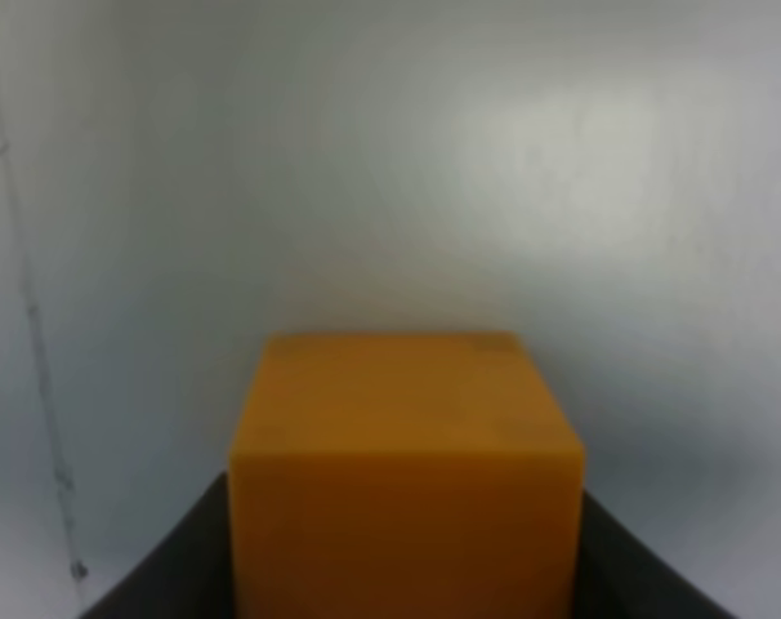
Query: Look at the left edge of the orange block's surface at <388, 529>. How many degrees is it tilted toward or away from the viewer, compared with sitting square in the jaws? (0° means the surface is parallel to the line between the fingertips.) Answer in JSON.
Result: {"direction": "toward", "degrees": 2}
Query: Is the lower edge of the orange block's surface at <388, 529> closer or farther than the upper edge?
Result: farther
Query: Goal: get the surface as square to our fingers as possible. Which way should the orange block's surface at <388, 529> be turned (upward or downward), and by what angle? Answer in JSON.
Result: {"turn": "down", "degrees": 7}
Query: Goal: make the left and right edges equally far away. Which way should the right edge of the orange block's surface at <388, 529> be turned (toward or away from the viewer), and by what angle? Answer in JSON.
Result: {"turn": "toward", "degrees": 4}
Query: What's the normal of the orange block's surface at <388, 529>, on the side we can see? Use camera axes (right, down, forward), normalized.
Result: [0.06, 0.28, -0.96]
